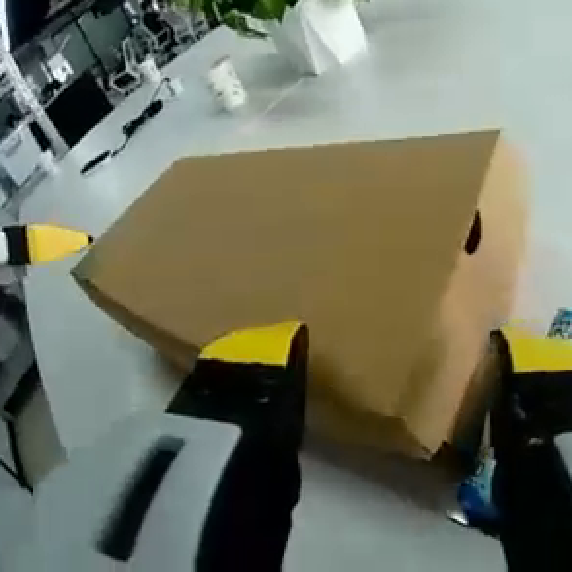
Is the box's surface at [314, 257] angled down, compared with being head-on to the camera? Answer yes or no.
no
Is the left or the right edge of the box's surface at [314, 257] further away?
left
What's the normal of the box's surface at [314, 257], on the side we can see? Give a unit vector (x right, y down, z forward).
x=-0.50, y=-0.60, z=-0.63
